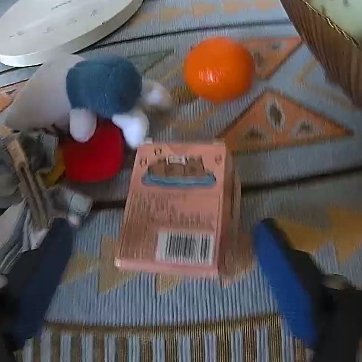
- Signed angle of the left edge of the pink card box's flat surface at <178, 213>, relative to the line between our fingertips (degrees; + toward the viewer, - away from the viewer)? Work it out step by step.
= Normal (right, down, forward): [-0.11, -0.44, -0.89]
Line between the fingertips: [1.00, 0.00, 0.07]
Result: -10
